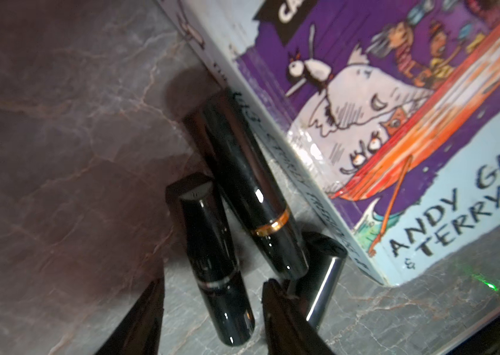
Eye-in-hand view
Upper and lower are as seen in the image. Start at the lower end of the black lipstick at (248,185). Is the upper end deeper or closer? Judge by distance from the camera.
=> closer
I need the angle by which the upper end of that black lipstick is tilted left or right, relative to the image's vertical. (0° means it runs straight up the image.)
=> left by 30 degrees
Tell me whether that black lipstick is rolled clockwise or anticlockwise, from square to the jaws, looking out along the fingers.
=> anticlockwise
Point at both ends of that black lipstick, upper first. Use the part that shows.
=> (201,103) and (300,277)
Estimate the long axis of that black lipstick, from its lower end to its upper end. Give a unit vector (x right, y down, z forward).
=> [-0.47, -0.80, -0.38]
